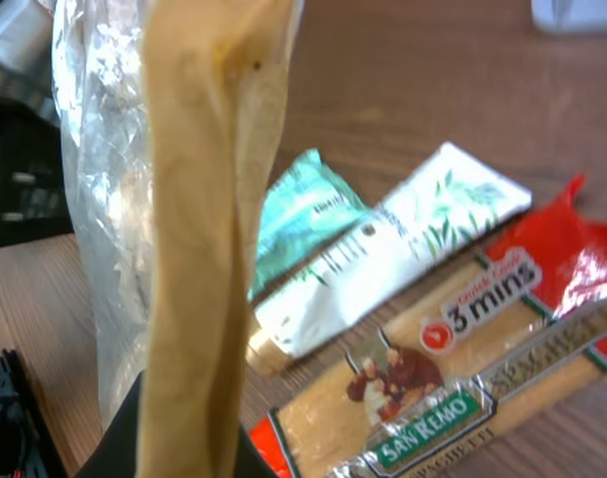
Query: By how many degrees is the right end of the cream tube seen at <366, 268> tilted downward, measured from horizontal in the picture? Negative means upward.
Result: -38
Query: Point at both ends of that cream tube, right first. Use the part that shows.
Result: <498, 165> and <254, 355>
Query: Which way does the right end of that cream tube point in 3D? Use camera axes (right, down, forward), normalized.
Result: [0.75, -0.66, -0.05]
